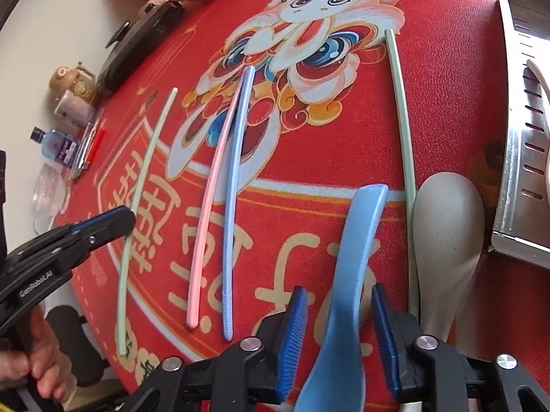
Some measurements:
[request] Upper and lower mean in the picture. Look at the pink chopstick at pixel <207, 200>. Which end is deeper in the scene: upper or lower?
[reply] Upper.
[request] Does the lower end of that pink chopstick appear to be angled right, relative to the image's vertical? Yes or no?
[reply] No.
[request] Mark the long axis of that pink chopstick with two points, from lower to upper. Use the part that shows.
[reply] <192, 328> and <243, 77>
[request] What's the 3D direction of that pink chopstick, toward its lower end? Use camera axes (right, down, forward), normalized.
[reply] x=-0.13, y=0.95, z=-0.27
